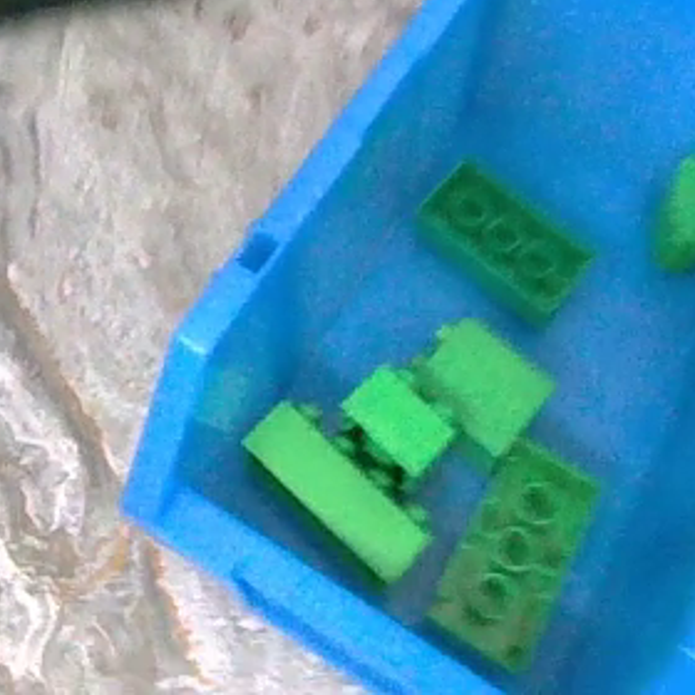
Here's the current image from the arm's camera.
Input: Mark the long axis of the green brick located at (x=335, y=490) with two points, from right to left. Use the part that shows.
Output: (x=412, y=562) and (x=260, y=420)
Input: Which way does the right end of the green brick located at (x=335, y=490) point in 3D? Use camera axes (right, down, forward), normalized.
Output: x=0.75, y=0.64, z=-0.18
